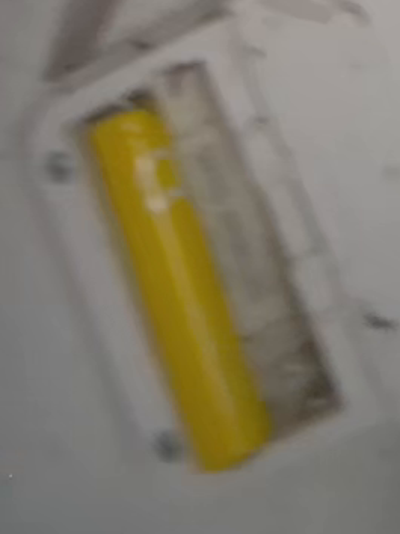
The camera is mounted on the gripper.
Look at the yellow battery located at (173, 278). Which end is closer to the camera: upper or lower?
Upper
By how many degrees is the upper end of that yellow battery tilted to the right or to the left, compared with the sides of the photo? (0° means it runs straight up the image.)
19° left
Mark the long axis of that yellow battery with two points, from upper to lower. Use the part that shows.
(114, 111) and (238, 463)
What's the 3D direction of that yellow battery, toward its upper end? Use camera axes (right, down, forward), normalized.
x=-0.39, y=-0.90, z=-0.19
